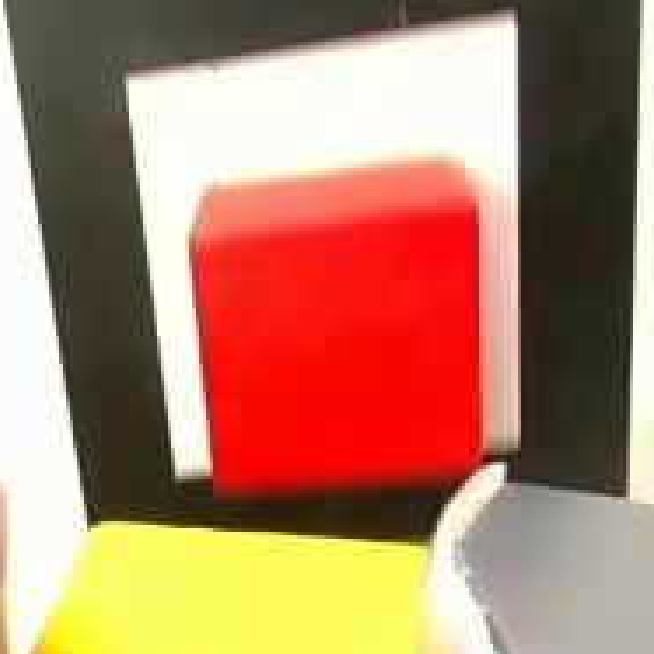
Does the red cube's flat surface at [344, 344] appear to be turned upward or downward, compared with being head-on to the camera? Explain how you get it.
Normal (right, down, forward): [0.04, 0.20, -0.98]
Result: down
